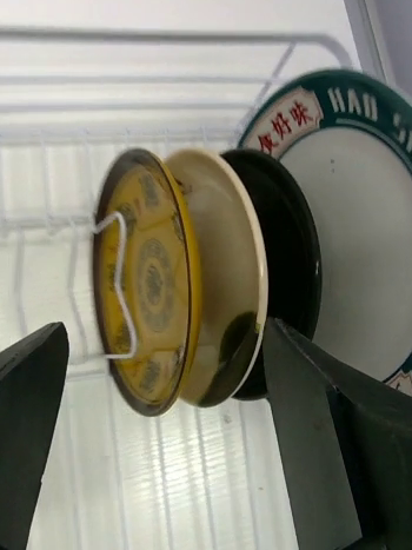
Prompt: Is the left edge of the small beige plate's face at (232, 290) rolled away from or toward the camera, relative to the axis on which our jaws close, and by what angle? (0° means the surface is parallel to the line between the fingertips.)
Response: Away by 53 degrees

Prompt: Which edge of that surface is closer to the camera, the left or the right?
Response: Right

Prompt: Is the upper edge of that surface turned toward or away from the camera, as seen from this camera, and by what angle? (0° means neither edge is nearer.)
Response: Toward by 3 degrees

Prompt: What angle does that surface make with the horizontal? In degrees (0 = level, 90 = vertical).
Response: 67 degrees

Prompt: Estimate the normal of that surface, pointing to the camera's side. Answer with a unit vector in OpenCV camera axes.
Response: x=-0.77, y=0.01, z=-0.63

